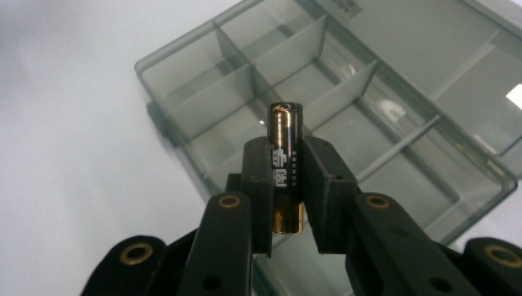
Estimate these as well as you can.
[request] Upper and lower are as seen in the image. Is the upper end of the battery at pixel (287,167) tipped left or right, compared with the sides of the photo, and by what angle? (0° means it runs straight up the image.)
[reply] Left by 2°
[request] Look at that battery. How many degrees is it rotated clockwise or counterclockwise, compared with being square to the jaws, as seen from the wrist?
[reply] Counterclockwise by 2°
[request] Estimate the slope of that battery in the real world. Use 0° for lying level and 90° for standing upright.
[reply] 22°
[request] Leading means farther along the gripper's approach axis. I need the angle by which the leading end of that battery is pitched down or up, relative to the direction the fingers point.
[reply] Up by 73°
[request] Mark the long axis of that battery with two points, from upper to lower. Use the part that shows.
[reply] (285,103) and (289,233)
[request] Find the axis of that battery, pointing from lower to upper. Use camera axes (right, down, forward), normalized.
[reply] [-0.03, -1.00, -0.01]
